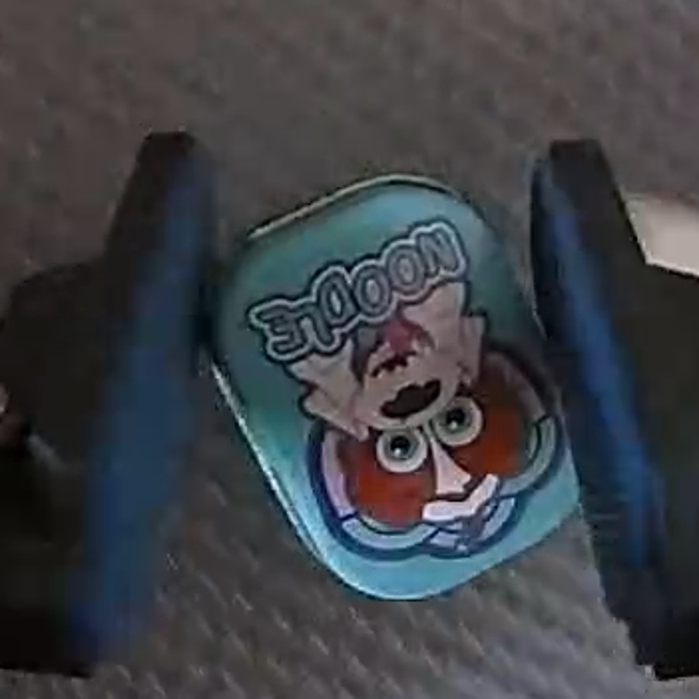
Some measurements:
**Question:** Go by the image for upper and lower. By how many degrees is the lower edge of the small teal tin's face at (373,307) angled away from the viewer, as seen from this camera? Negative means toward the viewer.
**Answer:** -5

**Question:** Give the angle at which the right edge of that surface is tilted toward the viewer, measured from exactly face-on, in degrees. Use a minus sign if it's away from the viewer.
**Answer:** -8

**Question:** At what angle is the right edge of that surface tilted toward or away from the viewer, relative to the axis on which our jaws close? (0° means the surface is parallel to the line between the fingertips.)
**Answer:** 7° away from the viewer

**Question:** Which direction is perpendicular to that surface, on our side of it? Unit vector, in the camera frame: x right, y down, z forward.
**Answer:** (0.12, -0.06, -0.99)

